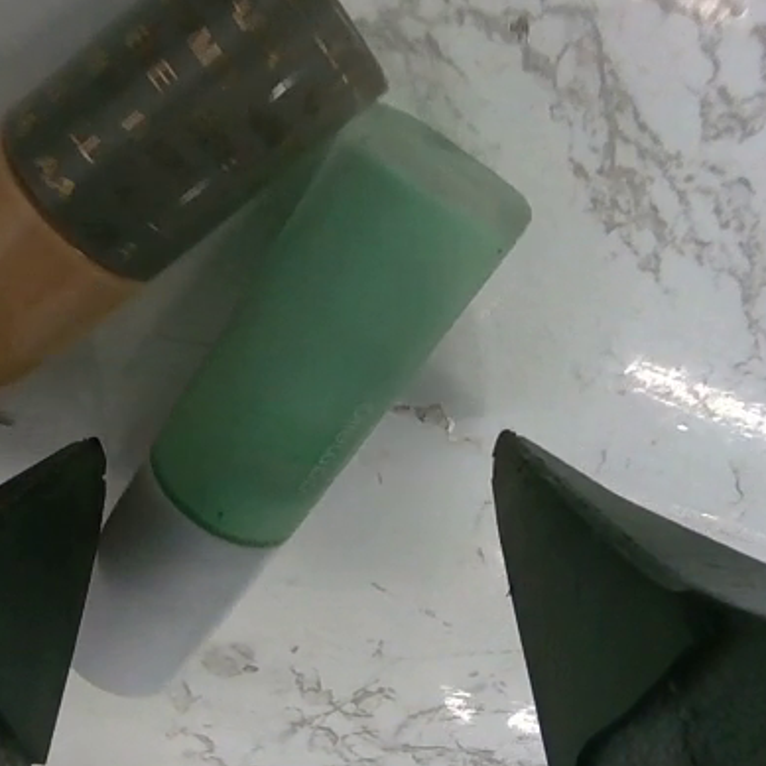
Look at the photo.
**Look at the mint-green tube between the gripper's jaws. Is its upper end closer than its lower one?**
yep

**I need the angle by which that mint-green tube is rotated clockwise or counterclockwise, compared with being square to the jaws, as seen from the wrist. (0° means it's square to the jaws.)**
clockwise by 35°

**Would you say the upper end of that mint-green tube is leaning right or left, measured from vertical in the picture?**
right

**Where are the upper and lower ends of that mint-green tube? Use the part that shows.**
<453, 144> and <199, 524>

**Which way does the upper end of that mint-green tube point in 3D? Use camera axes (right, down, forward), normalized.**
x=0.55, y=-0.77, z=-0.31

